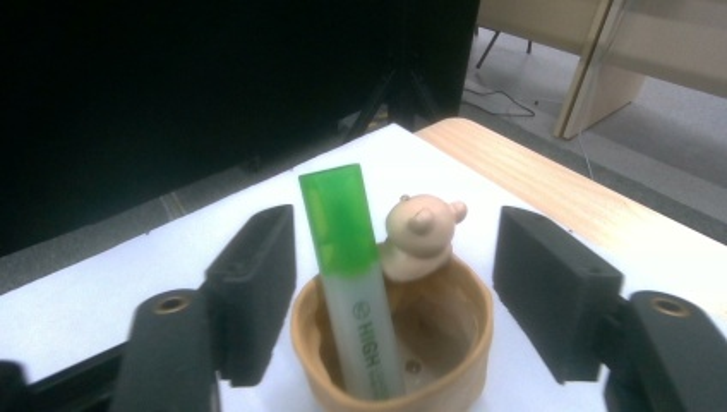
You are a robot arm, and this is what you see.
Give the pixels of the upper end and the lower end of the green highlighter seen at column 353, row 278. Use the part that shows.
column 330, row 168 and column 379, row 400

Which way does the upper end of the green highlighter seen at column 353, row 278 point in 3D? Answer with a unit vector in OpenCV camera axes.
x=-0.19, y=-0.97, z=-0.14

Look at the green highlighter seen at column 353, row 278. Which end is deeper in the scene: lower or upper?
The lower end.

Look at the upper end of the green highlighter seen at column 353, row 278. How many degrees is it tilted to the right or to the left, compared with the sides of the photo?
12 degrees to the left.

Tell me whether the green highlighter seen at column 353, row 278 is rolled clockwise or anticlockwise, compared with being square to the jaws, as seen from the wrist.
Anticlockwise.

